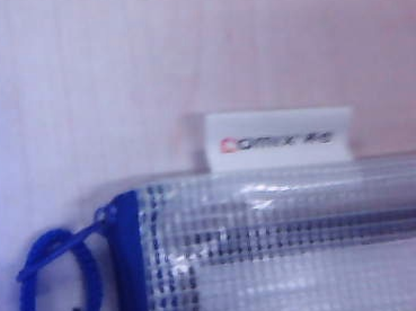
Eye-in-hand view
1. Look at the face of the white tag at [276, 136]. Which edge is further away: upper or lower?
Upper
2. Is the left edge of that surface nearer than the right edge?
Yes
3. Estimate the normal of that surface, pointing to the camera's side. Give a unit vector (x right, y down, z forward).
[0.29, -0.11, -0.95]
